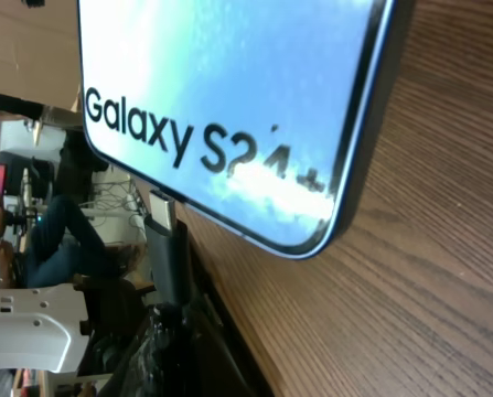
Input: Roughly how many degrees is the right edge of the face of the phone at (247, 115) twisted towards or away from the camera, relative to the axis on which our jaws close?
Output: Towards by 47 degrees
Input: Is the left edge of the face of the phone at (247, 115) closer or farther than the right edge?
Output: Farther
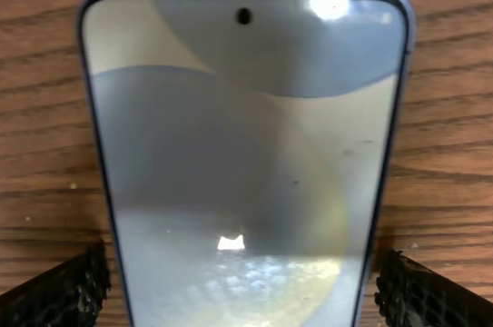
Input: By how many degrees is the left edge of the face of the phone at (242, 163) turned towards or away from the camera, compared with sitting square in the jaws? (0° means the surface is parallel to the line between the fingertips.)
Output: Towards by 1 degree
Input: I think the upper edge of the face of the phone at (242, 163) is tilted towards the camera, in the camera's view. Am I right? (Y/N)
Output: Y
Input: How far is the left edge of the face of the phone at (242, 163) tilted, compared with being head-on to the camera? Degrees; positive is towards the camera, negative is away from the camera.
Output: 0
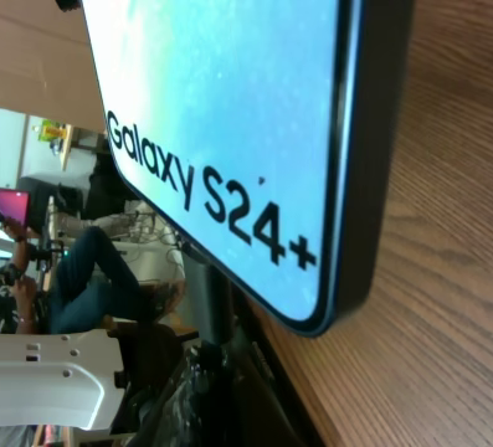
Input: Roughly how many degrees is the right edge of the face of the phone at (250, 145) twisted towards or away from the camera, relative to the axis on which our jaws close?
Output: Towards by 56 degrees
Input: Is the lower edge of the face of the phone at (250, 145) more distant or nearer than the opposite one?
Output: More distant
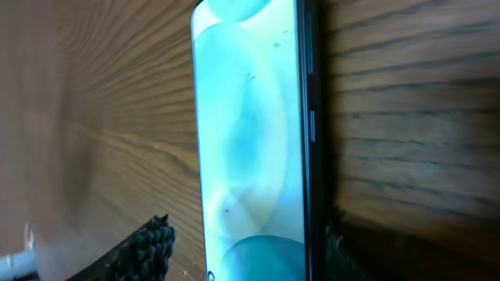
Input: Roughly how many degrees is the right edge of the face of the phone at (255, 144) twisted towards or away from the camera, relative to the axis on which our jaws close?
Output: Towards by 42 degrees
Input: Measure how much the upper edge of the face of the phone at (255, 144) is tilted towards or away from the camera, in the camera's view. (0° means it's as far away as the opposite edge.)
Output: Towards by 7 degrees
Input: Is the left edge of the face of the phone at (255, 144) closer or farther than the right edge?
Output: Farther
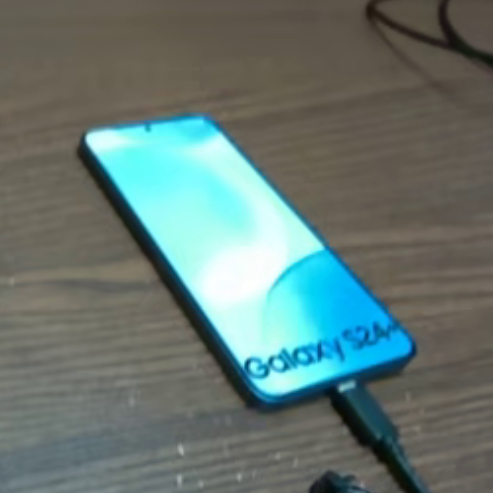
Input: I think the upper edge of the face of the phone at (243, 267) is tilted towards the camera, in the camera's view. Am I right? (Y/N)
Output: N
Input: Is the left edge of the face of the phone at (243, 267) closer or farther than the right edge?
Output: Closer
